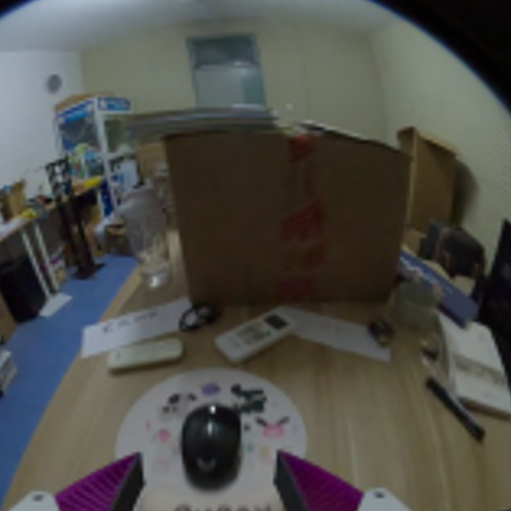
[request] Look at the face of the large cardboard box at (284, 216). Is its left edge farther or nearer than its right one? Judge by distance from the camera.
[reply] nearer
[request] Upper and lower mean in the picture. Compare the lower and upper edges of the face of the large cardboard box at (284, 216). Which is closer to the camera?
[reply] upper
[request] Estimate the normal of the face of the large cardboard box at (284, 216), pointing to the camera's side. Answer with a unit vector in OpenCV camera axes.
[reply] x=0.11, y=0.41, z=-0.90
